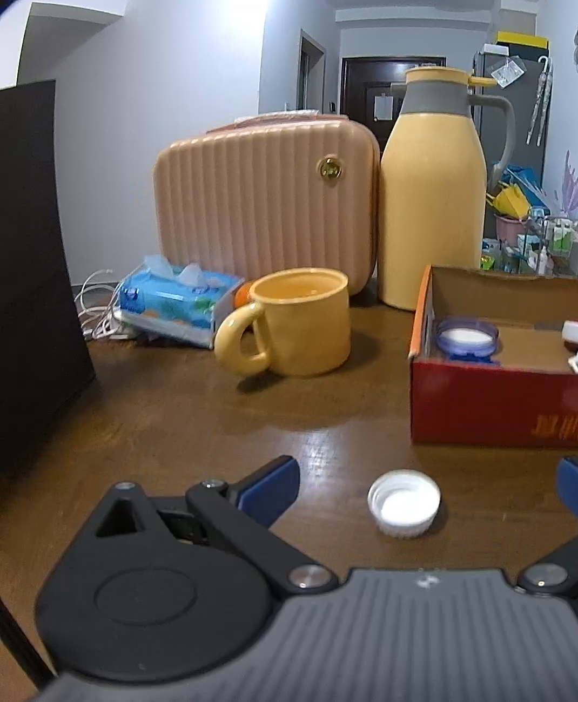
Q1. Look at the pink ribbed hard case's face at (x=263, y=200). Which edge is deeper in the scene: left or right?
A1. left

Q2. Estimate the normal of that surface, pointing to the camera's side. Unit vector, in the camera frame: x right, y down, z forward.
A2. x=-0.26, y=0.46, z=-0.85

